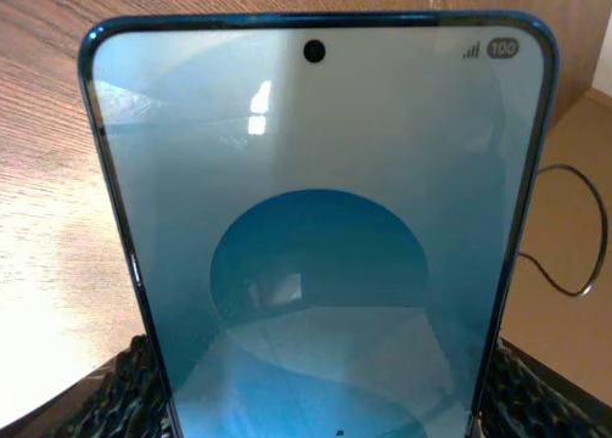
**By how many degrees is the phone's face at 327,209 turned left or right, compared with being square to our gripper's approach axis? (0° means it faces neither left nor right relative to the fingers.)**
Left by 1 degree.

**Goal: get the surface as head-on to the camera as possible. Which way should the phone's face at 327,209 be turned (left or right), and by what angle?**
Turn it right by 1 degree.

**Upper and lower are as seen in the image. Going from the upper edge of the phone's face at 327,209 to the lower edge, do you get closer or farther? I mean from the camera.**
Farther.

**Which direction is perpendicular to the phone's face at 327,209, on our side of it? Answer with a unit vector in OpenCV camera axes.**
x=-0.07, y=0.42, z=-0.90

